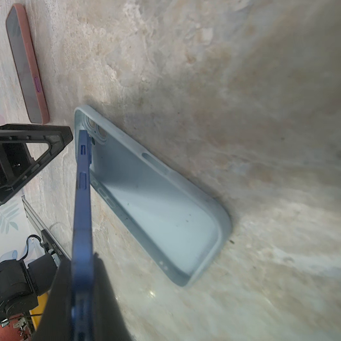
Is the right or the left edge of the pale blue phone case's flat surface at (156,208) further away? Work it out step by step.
Normal (right, down, forward): x=-0.62, y=0.35, z=-0.70
Result: left
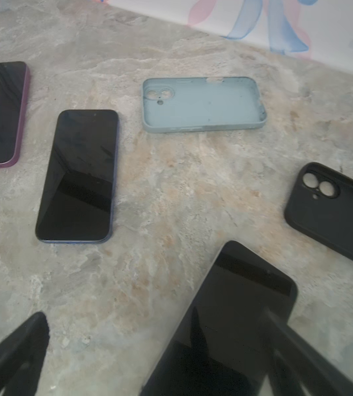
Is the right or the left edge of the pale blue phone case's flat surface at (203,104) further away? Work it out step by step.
Normal (right, down, forward): x=0.13, y=-0.40, z=-0.91
Result: right
